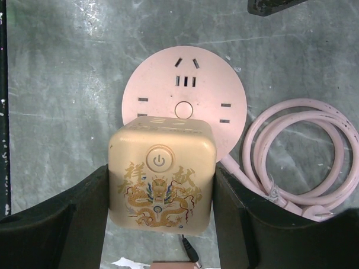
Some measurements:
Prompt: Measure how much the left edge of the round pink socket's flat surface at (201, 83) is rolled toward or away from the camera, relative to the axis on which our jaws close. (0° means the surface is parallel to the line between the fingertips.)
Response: 0°

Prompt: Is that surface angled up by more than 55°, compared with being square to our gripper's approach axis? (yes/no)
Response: no

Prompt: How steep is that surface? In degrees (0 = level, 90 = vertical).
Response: 3°

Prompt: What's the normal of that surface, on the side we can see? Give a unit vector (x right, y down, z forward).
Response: (0.01, 0.14, -0.99)

